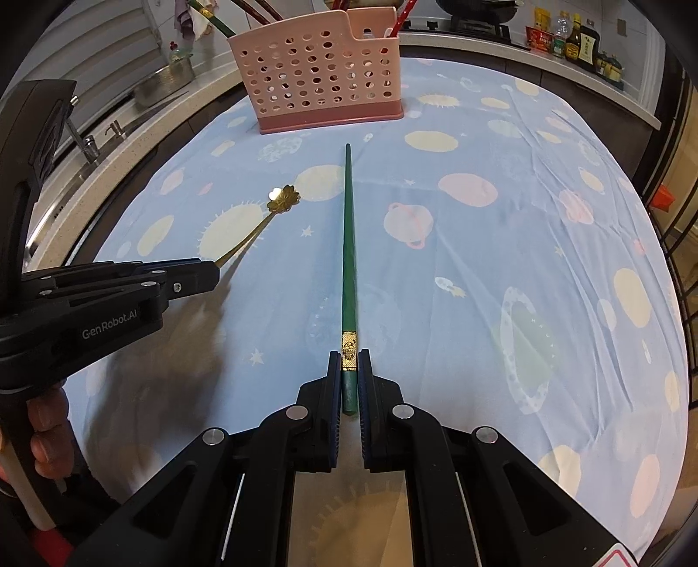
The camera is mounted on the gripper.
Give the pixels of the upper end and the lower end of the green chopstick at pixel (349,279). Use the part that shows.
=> (348,143) and (349,415)
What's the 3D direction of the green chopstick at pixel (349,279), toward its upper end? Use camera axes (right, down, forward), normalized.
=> x=0.00, y=-0.81, z=0.59
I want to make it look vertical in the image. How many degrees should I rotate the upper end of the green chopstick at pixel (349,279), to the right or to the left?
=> 0°
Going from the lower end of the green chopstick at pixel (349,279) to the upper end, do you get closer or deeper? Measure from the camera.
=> deeper
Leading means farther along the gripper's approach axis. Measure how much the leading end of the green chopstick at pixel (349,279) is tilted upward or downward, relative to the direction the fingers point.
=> up by 41°
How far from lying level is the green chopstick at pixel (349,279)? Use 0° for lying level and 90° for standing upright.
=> 5°
